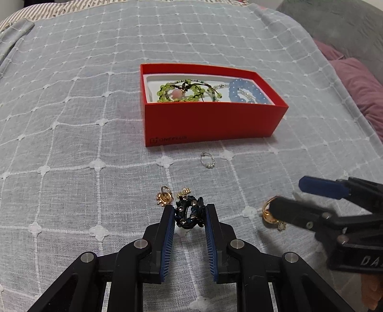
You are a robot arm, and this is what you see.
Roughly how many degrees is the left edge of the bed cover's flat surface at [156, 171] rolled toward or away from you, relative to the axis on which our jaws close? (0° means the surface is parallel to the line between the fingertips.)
Toward by 8°.

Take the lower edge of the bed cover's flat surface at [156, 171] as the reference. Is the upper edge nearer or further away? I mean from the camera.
Further away.

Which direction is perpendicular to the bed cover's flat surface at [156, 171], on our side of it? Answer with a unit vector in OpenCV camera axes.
(0.15, -0.60, -0.79)

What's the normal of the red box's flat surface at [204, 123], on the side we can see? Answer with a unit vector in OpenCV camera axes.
(0.26, 0.78, -0.57)

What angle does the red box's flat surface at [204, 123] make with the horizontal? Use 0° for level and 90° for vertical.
89°.

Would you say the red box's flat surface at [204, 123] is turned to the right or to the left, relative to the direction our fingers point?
Right.

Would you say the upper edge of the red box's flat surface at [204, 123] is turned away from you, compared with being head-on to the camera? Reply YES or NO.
NO

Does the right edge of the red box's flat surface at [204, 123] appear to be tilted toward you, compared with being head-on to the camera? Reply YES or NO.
NO

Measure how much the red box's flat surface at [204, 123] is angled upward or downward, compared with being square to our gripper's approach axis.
Down by 40°.

